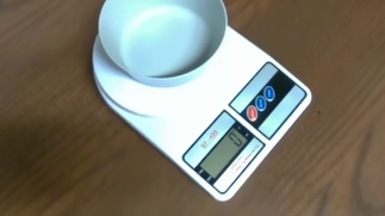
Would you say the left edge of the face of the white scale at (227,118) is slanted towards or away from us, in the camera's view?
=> towards
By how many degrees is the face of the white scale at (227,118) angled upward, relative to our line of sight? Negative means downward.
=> 16
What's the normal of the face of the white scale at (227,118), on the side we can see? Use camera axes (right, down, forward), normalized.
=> x=0.08, y=-0.30, z=-0.95
